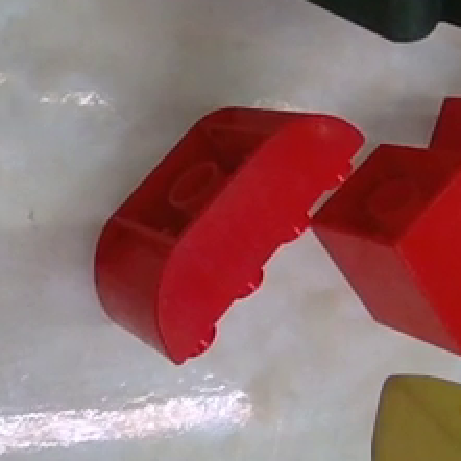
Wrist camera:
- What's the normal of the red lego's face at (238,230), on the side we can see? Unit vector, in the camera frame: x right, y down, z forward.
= [0.53, 0.19, -0.82]
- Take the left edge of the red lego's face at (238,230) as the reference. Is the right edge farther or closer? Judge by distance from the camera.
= Farther.
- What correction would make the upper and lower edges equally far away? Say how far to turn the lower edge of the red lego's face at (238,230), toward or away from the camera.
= Turn it toward the camera by 13°.
